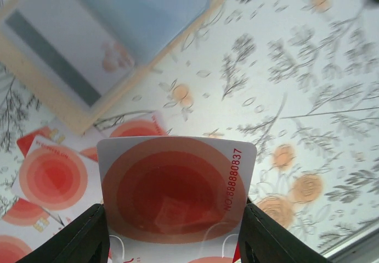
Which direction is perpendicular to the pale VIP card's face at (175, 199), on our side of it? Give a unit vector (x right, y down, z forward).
[0.07, 0.40, -0.91]
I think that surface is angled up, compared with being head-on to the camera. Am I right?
No.
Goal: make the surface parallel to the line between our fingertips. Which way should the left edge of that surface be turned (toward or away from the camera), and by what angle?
Turn it away from the camera by 1 deg.
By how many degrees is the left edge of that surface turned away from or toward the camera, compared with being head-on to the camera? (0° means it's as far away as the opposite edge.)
Toward by 1 deg.
